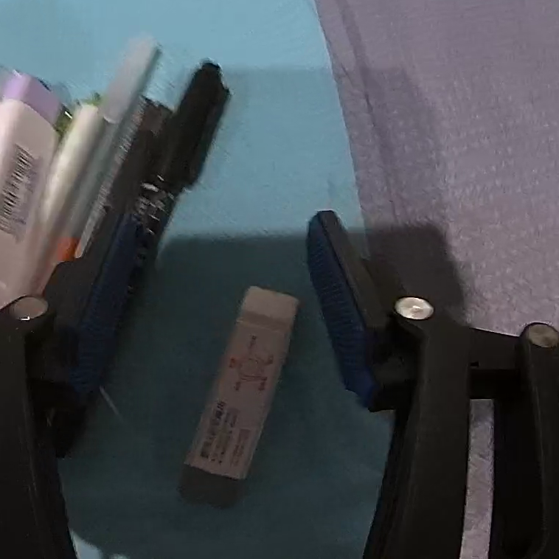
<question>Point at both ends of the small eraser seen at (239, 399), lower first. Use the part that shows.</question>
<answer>(201, 504) and (273, 291)</answer>
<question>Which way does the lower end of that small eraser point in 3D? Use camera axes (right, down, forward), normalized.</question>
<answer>x=-0.25, y=0.95, z=-0.16</answer>
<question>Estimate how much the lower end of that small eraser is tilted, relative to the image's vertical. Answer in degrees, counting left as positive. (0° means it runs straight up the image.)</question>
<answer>19</answer>
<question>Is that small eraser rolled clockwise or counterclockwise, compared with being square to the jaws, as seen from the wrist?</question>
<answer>Clockwise.</answer>
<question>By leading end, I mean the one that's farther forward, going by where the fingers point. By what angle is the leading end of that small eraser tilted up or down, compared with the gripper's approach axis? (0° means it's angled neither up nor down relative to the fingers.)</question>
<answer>46 degrees up.</answer>
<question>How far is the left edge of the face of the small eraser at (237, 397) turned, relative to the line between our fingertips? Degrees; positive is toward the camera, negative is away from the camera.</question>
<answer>-6</answer>
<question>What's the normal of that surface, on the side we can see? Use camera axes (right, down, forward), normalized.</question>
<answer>x=0.03, y=-0.16, z=-0.99</answer>
